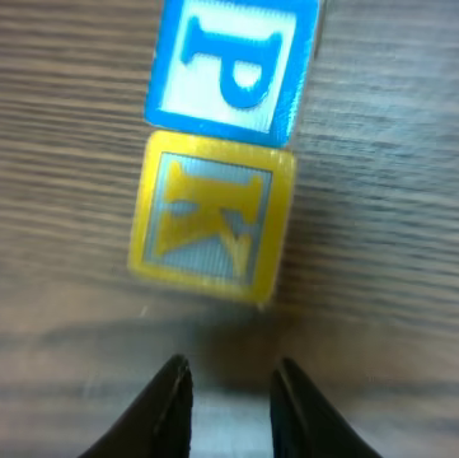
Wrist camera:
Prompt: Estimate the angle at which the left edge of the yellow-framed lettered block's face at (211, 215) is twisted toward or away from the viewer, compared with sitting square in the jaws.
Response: Away from the viewer by 7°

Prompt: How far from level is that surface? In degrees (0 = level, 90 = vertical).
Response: 2°

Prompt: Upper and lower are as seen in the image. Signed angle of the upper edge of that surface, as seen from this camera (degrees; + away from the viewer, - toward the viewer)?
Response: -2

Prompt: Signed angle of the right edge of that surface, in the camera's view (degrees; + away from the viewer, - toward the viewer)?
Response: -10

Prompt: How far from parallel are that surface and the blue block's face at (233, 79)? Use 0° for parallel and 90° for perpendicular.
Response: 2°

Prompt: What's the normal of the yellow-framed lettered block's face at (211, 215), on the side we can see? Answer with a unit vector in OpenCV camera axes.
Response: [-0.12, 0.06, -0.99]

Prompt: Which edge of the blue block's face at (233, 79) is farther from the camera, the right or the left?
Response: The left edge

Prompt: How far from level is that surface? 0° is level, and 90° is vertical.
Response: 1°

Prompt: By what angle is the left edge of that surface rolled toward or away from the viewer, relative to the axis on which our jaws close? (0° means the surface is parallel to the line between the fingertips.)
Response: Away from the viewer by 8°

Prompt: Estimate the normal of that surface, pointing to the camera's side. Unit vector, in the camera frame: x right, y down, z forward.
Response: [-0.15, 0.07, -0.99]

